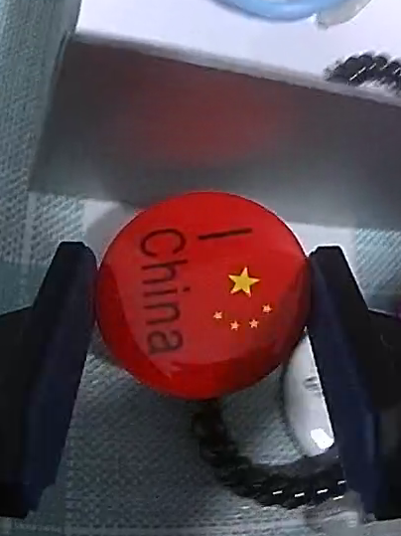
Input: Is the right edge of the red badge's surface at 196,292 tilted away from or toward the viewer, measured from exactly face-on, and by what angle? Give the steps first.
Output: Normal (right, down, forward): (-0.11, -0.42, -0.90)
Result: Toward the viewer by 7 degrees
